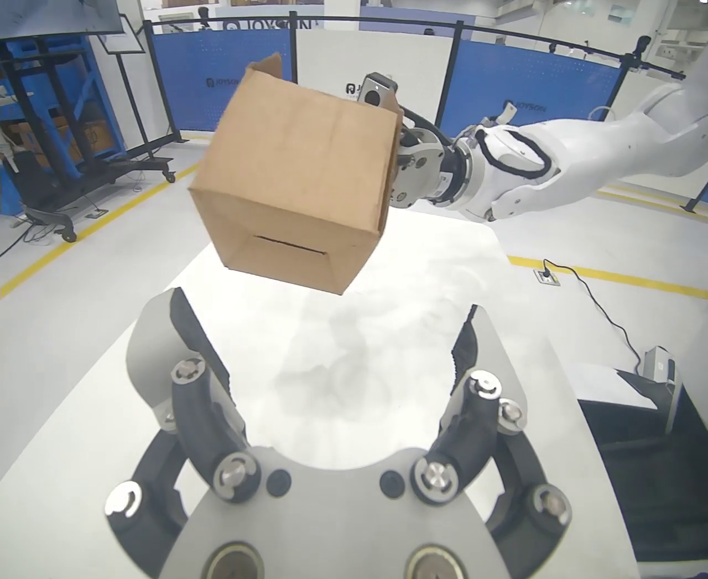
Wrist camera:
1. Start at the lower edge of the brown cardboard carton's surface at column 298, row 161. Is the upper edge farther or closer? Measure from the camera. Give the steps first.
Normal (right, down, forward): (0.21, -0.29, -0.93)
Result: farther
